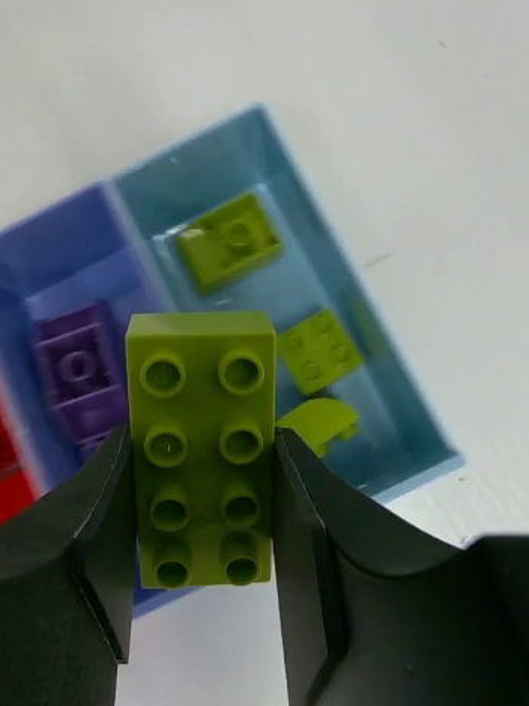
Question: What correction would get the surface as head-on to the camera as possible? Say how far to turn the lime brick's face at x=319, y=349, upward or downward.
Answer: turn it down by 11°

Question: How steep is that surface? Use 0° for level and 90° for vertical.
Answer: 1°

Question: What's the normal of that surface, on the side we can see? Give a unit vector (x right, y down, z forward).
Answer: [-0.01, -0.18, -0.98]

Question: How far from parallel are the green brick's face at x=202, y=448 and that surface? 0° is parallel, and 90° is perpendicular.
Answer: 28°

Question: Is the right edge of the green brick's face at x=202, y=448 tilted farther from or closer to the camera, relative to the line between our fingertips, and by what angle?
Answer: farther by 3°

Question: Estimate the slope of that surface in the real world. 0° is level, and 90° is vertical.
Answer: 28°

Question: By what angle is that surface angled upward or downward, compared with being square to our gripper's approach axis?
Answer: up by 33°

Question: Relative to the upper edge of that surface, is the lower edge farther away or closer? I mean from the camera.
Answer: farther away

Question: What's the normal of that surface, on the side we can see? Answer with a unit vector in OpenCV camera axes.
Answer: [0.13, 0.28, -0.95]

